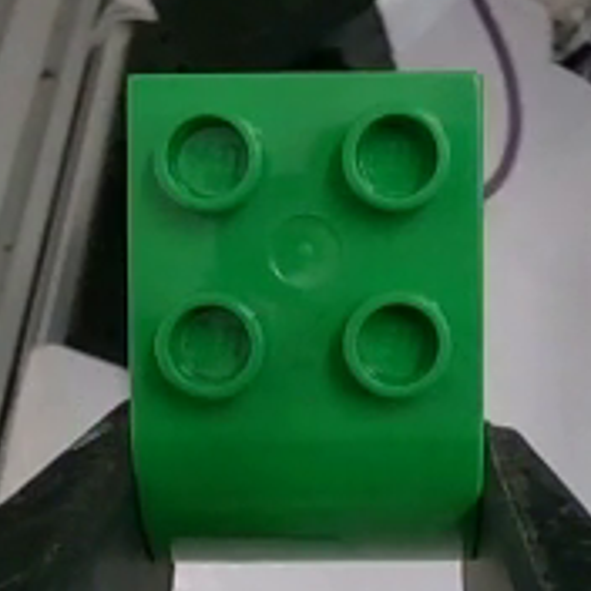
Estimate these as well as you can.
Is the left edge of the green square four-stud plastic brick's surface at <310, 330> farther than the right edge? Yes.
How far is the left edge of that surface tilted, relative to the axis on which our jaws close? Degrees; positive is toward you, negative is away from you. -6
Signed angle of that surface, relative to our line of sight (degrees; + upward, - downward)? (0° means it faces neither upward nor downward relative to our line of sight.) -2
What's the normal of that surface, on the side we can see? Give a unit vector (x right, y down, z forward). (-0.16, 0.01, -0.99)
